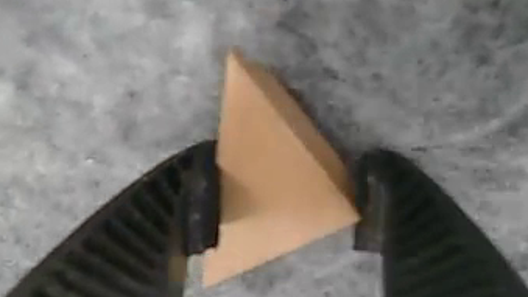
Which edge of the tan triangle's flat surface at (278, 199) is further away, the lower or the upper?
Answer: The lower edge
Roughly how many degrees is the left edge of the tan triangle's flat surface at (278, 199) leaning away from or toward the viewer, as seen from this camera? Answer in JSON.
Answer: {"direction": "away", "degrees": 12}
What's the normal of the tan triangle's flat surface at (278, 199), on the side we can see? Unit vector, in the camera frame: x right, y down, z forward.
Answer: [-0.18, 0.57, -0.80]
